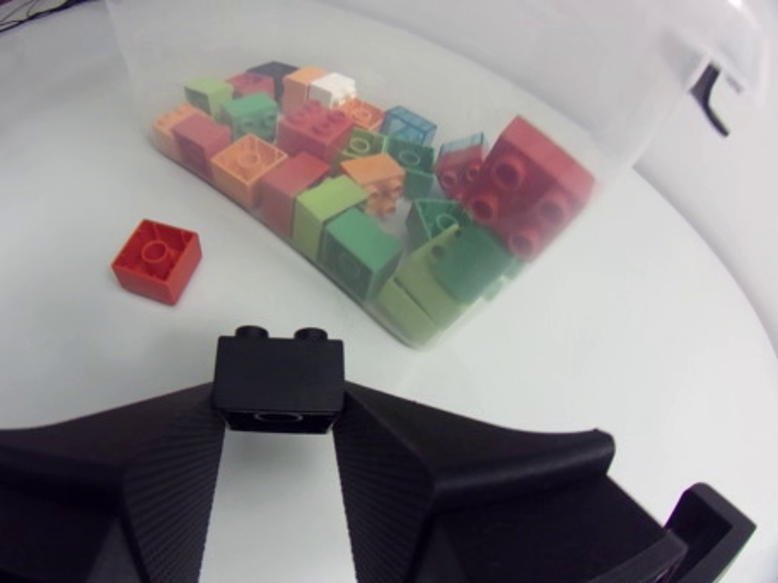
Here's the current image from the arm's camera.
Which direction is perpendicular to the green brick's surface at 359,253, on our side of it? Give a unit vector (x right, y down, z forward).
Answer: [-0.60, 0.60, -0.53]
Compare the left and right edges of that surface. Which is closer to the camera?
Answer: the right edge
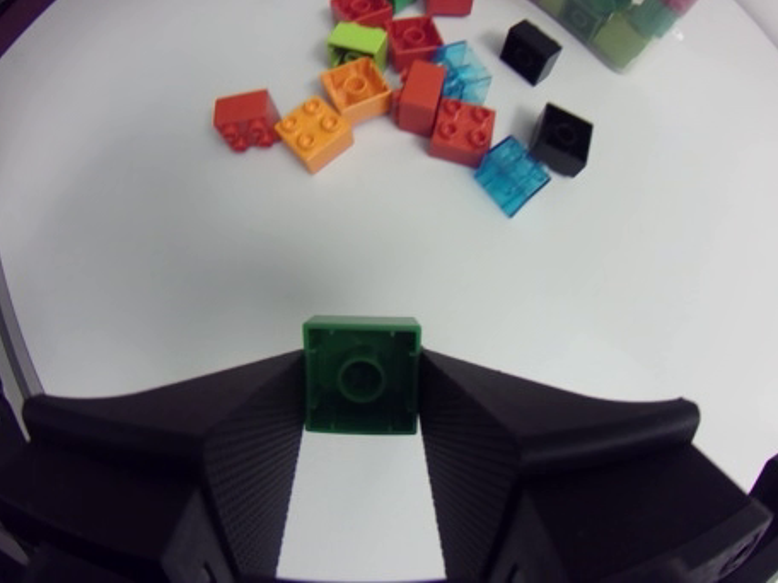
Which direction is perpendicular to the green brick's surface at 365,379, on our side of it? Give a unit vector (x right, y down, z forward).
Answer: [0.04, 0.06, -1.00]
